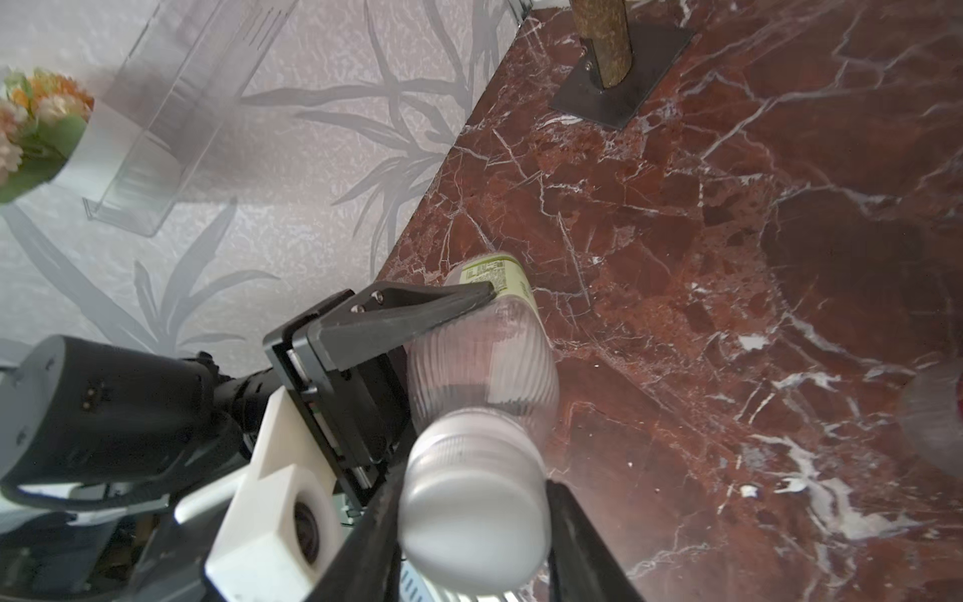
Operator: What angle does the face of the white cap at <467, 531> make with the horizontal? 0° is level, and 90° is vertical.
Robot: 42 deg
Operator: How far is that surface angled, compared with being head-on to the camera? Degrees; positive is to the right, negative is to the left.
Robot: -4
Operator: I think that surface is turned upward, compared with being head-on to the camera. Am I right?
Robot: no
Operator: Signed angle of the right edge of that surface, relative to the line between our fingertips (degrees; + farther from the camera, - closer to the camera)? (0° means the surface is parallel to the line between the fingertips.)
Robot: -2
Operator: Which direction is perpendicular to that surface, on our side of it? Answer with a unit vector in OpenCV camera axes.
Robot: [-0.01, 0.14, -0.99]
